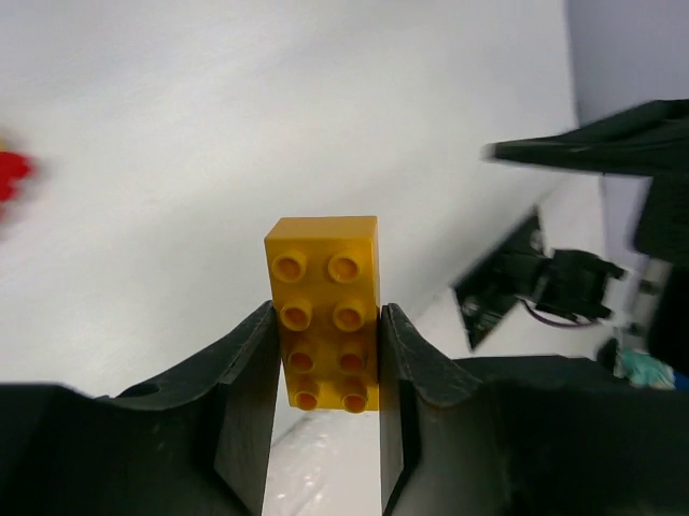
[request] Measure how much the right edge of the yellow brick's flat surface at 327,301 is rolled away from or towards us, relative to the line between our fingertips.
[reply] Towards by 6 degrees.
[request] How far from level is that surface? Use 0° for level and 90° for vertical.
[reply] 43 degrees.
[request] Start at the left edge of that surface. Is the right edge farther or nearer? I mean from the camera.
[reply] Nearer.
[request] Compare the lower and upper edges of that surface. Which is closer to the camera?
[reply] Upper.
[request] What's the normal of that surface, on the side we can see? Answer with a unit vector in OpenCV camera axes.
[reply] [-0.11, 0.36, -0.93]
